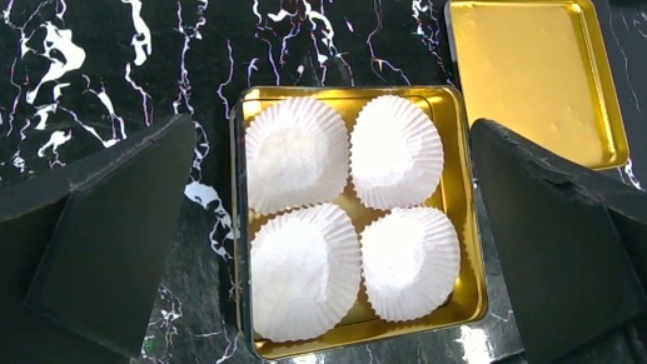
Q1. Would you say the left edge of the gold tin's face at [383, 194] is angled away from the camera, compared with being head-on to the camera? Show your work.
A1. Normal (right, down, forward): (0.26, -0.03, -0.96)
Result: no

